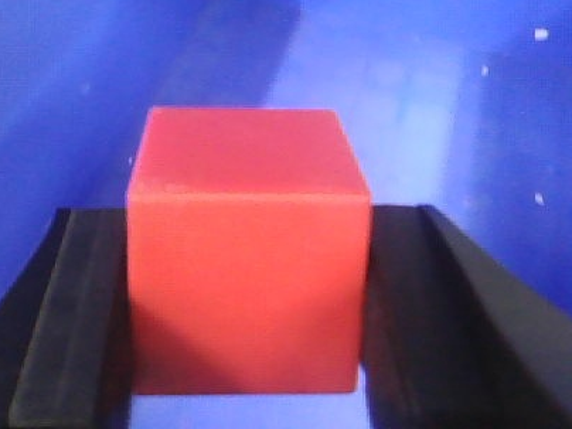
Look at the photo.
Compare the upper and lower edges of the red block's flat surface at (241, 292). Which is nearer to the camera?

The upper edge.

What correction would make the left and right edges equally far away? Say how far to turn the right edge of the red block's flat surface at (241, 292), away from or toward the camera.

Turn it toward the camera by 6 degrees.

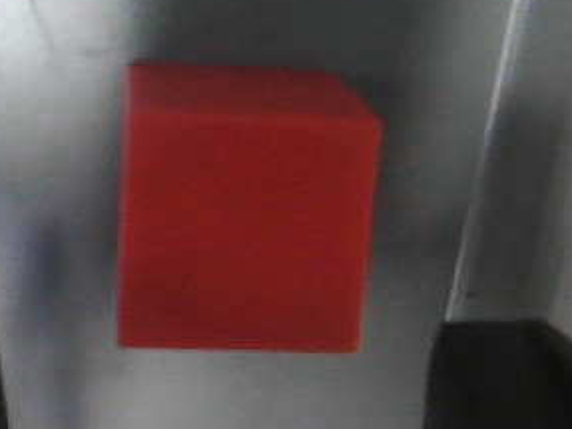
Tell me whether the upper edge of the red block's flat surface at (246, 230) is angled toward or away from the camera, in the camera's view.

Toward the camera.

